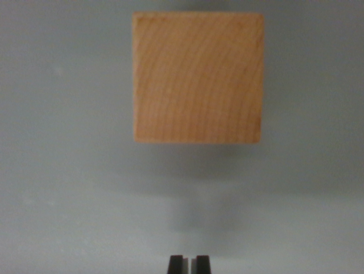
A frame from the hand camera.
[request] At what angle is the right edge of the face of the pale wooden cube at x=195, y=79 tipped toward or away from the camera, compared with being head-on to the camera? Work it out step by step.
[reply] Normal (right, down, forward): x=0.01, y=0.10, z=-1.00
Result: 3° away from the camera
